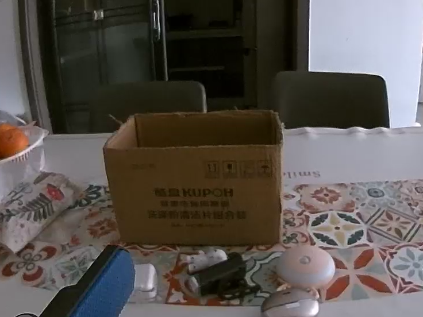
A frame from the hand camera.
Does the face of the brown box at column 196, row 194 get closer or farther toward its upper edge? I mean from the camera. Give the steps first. Normal (right, down, forward): (-0.08, 0.44, -0.90)
Result: closer
